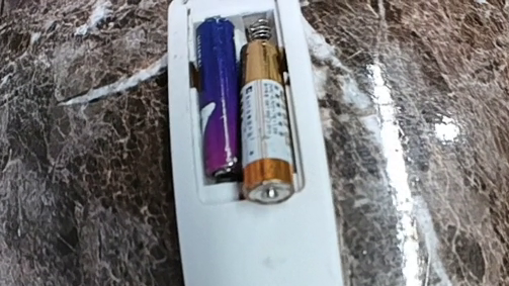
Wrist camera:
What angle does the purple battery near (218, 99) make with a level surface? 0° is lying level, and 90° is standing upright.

3°

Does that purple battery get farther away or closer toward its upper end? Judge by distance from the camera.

farther away

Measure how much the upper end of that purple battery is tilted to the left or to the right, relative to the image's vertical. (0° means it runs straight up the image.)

3° to the left

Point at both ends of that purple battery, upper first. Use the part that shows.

(214, 17) and (223, 180)

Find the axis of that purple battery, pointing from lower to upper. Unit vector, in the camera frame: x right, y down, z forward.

x=-0.09, y=-0.93, z=0.35

